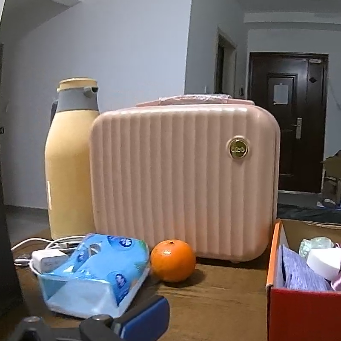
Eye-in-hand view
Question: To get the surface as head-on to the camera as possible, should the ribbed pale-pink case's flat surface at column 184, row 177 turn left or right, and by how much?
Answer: turn it 21 degrees right

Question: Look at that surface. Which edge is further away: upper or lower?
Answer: the lower edge

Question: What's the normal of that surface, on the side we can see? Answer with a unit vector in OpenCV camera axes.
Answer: (-0.39, 0.12, -0.91)

